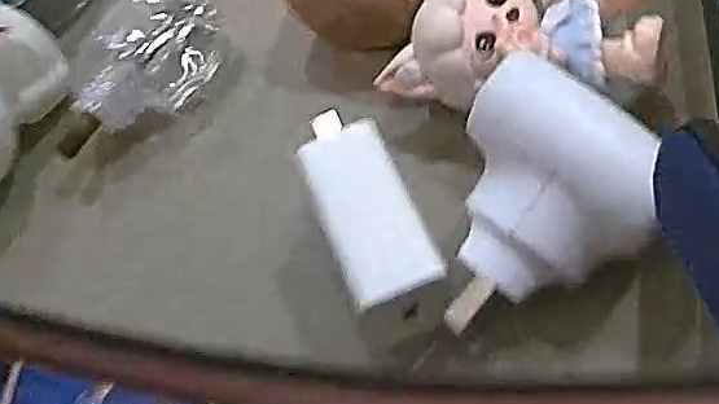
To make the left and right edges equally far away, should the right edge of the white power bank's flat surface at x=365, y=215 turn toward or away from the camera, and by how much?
Turn it away from the camera by 11°.
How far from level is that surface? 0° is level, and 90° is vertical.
0°.
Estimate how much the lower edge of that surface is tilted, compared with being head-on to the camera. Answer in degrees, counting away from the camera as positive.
-24
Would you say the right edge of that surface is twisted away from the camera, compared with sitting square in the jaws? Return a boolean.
False
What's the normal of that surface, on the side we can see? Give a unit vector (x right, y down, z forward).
[-0.18, -0.42, -0.89]
